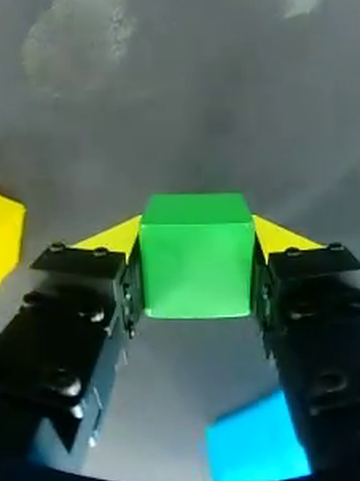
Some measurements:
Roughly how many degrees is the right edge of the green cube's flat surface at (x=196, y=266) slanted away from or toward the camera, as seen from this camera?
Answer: 0°
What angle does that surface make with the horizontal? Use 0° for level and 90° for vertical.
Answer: 5°
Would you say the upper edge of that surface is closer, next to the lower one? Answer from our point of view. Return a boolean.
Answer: true
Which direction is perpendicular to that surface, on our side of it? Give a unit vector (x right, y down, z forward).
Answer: [-0.05, 0.35, -0.93]
